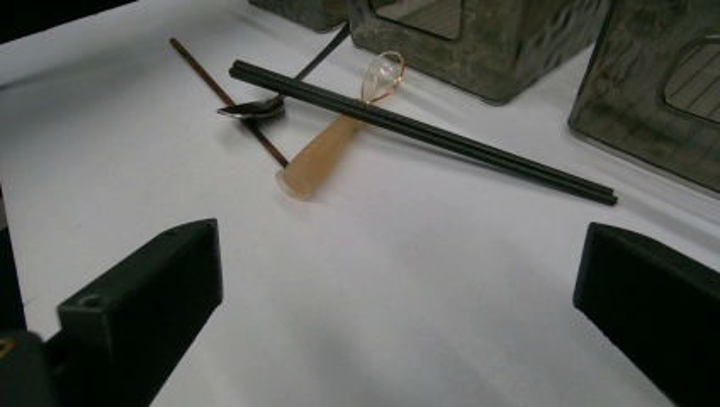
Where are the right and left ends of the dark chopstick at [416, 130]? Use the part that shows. [618, 199] and [230, 67]
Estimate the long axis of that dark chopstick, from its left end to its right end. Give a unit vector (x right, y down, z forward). x=0.87, y=0.38, z=-0.32
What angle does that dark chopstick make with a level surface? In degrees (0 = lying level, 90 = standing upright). 7 deg
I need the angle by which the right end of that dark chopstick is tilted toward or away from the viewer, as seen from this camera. toward the viewer by 19 deg
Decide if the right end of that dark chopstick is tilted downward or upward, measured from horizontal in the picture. downward
